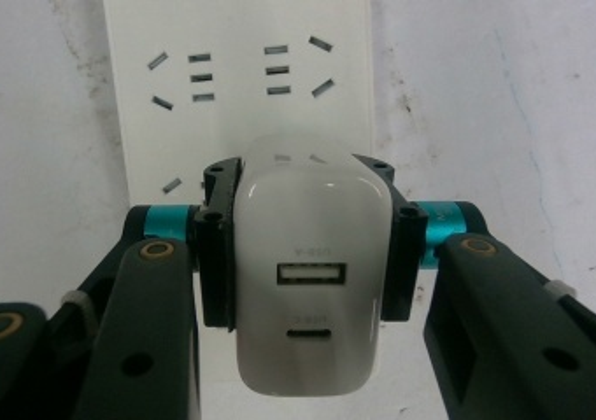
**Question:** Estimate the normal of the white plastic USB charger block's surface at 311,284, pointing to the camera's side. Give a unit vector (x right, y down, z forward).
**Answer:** [0.07, 0.28, -0.96]

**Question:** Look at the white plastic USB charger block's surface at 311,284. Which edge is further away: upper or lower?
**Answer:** Lower.

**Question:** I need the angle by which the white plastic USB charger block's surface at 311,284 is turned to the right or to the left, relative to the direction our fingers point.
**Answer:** Left by 1 deg.

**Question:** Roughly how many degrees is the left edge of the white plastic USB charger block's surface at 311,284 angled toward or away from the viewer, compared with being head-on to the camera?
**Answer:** Toward by 6 deg.

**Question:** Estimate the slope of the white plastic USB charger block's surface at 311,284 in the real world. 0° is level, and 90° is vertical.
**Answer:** 8 deg.

